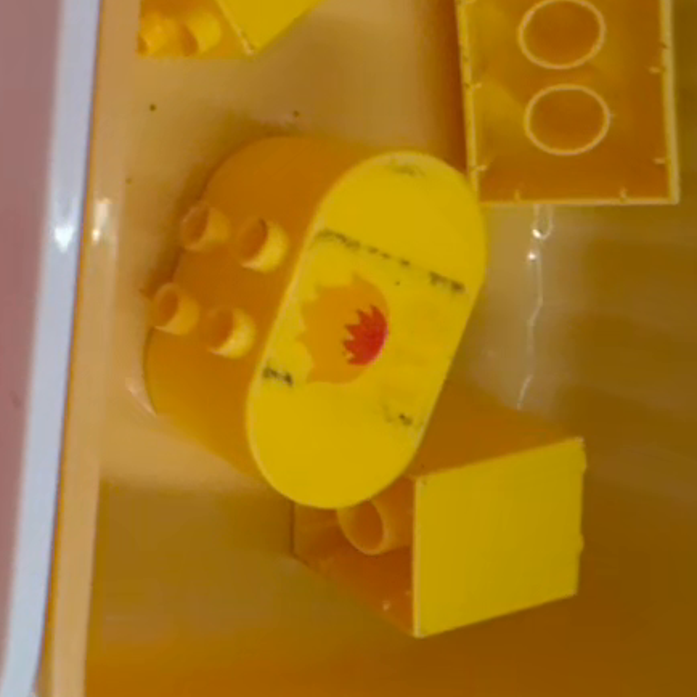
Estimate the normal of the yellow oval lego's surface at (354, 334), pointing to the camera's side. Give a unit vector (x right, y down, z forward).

(0.65, 0.23, -0.73)

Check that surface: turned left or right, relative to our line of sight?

right

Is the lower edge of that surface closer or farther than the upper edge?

farther

